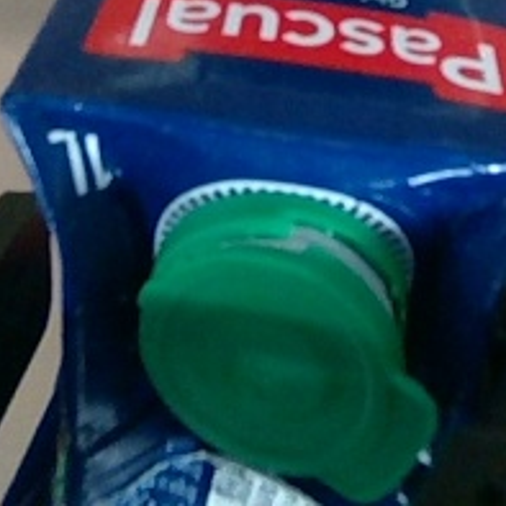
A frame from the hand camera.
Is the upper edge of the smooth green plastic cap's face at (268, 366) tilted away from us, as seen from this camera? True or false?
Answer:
False
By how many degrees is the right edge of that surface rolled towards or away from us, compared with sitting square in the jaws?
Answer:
7 deg towards
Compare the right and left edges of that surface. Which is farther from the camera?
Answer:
Left
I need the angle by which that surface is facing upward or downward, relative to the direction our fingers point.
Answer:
14 deg down
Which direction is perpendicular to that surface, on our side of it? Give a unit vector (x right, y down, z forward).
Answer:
(-0.16, 0.61, -0.77)
